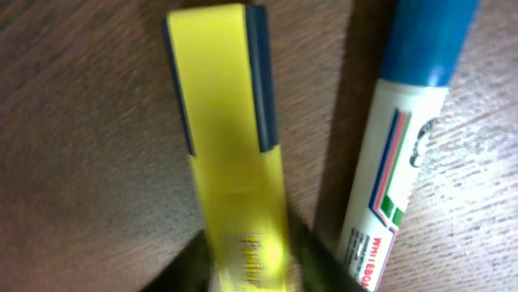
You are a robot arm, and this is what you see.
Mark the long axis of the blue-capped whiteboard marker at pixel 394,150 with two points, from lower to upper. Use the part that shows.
353,283 and 438,0
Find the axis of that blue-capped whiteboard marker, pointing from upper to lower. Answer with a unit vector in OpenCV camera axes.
(-0.06, 0.91, 0.42)
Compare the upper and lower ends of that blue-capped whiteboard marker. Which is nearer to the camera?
the upper end
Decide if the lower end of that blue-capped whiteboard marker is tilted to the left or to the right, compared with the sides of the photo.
to the left
